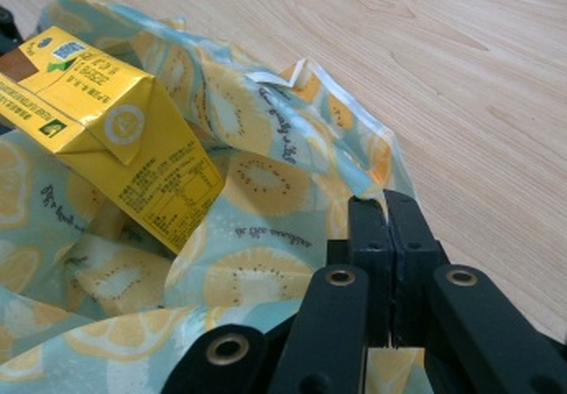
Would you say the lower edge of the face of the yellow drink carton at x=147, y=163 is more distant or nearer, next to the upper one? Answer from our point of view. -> more distant
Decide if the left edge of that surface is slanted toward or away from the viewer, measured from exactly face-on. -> toward
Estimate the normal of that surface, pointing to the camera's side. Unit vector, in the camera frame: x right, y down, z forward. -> (0.74, 0.48, -0.47)
